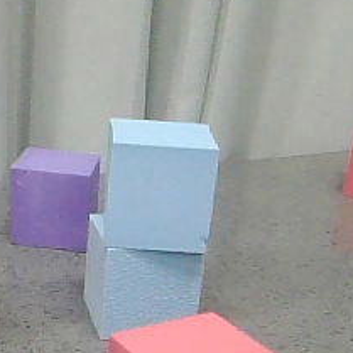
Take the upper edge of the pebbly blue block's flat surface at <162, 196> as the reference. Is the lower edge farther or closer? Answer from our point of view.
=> farther
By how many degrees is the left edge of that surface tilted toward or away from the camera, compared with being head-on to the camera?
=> toward by 5°
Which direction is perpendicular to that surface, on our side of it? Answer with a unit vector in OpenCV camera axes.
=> [0.10, 0.30, -0.95]
